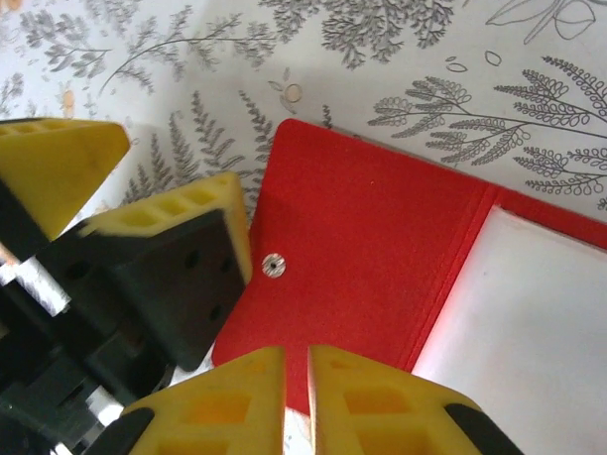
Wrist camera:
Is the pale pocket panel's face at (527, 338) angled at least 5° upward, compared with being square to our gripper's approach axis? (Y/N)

Y

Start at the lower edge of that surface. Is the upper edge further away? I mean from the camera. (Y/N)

N

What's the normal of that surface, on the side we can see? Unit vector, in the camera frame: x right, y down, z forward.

(-0.53, 0.13, -0.84)

